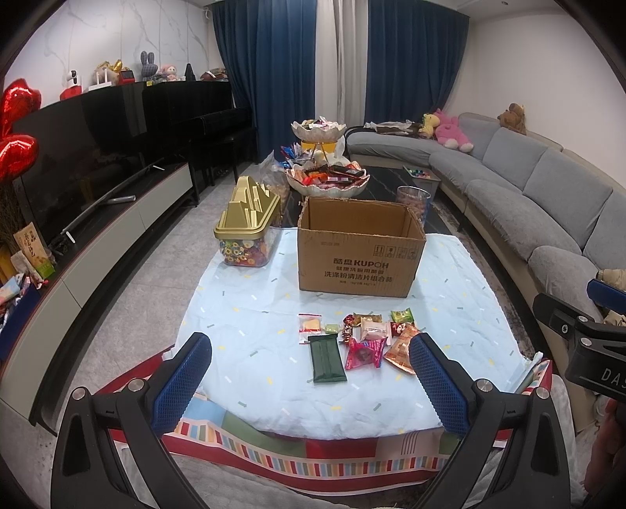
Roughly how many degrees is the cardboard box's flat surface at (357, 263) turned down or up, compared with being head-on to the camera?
40 deg down
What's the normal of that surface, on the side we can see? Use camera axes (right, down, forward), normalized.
x=-0.13, y=0.61, z=-0.78
